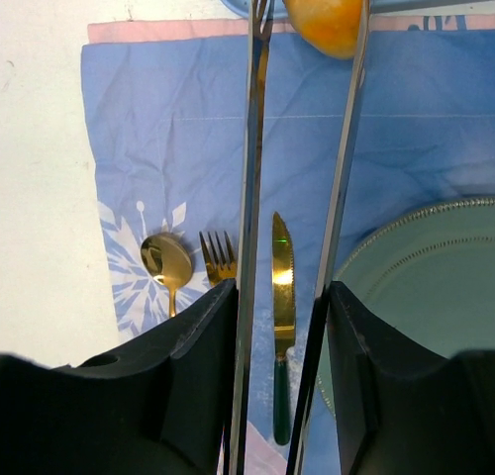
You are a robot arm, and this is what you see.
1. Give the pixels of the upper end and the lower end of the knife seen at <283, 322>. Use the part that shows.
<285, 212> and <280, 444>
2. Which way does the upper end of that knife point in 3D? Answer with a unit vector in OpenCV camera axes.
(-0.01, -0.97, -0.25)
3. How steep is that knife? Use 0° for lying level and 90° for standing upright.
1°
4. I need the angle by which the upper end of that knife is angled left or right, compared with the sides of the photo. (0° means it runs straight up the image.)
right by 1°
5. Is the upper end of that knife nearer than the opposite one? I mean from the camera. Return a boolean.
true
